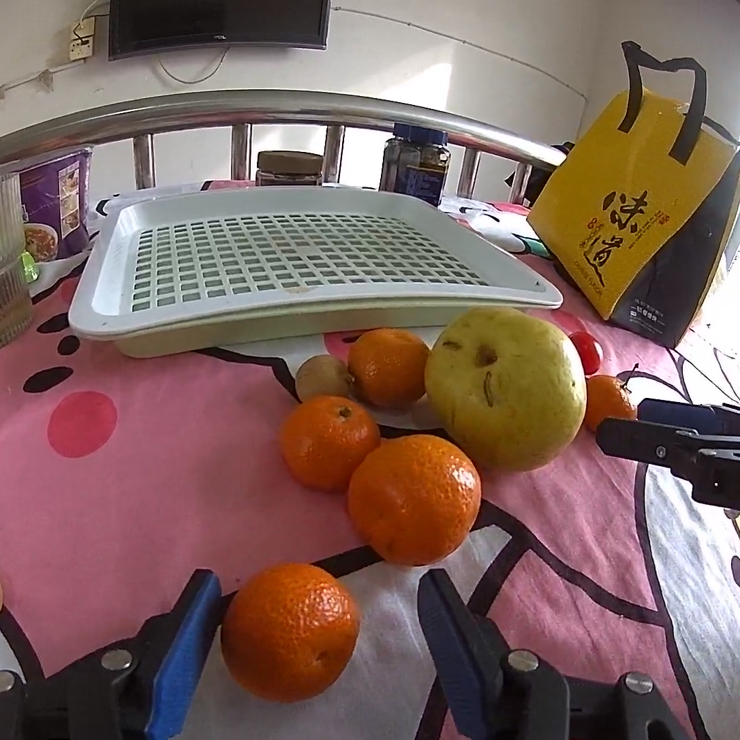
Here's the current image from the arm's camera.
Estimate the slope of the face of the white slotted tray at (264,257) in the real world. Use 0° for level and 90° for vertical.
0 degrees
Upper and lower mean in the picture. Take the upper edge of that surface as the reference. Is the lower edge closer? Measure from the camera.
yep
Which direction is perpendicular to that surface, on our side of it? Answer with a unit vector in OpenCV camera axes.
[0.17, -0.79, -0.59]
